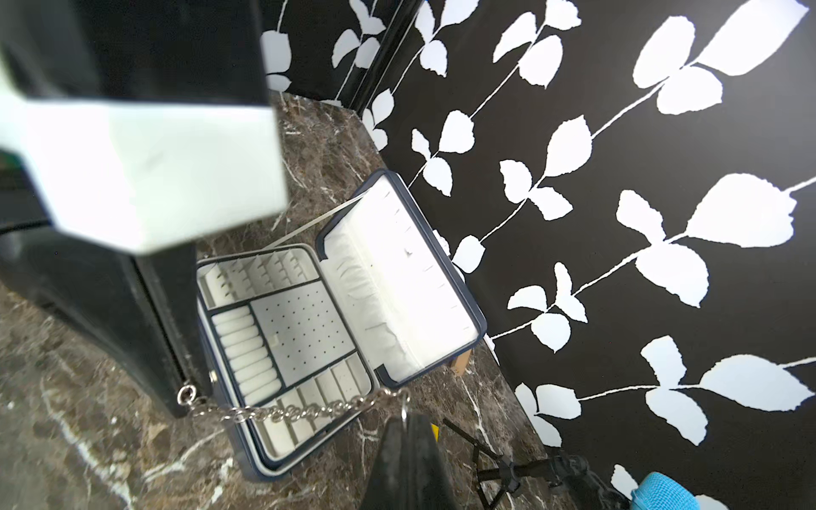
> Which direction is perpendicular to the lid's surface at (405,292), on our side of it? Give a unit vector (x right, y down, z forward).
[-0.53, 0.00, -0.85]
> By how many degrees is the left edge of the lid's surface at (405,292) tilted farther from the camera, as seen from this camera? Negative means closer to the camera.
33
